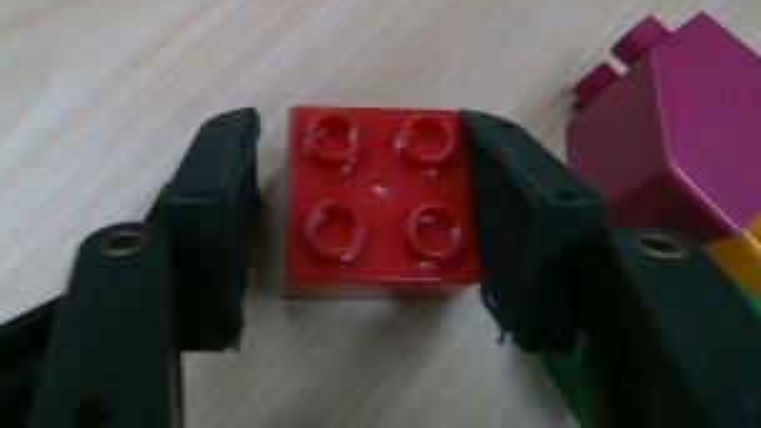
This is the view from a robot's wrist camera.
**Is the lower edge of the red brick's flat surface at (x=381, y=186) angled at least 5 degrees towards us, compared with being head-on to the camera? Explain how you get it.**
Normal (right, down, forward): [0.23, -0.33, -0.91]
Result: yes

